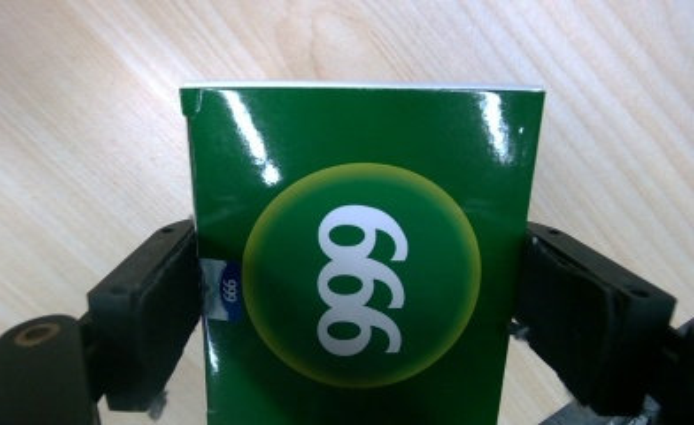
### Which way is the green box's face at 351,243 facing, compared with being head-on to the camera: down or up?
Down

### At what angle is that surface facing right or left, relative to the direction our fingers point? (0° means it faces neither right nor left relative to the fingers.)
Left by 3 degrees

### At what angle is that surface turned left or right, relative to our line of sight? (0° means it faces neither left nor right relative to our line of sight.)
Right by 3 degrees

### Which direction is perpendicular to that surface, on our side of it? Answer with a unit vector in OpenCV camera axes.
[0.03, 0.22, -0.98]

